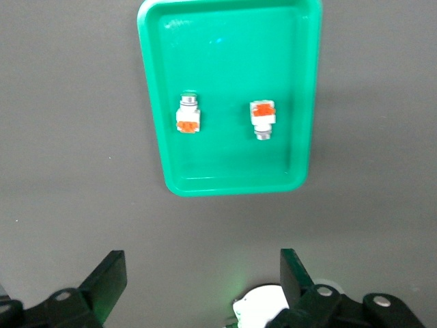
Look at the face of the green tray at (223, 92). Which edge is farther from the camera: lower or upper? The lower edge
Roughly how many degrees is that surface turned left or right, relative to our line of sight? 0 degrees
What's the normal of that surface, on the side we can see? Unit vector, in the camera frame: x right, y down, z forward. [-0.01, 0.43, -0.90]
